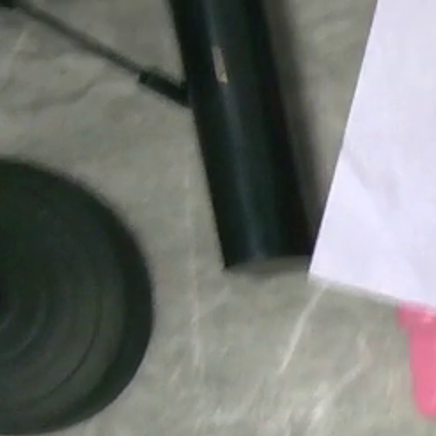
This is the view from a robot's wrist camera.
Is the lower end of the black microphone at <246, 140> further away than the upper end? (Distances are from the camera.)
no
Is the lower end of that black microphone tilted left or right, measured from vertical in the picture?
right
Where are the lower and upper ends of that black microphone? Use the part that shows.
<270, 264> and <219, 0>
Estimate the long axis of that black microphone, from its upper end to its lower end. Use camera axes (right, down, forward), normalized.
x=0.13, y=0.96, z=-0.25
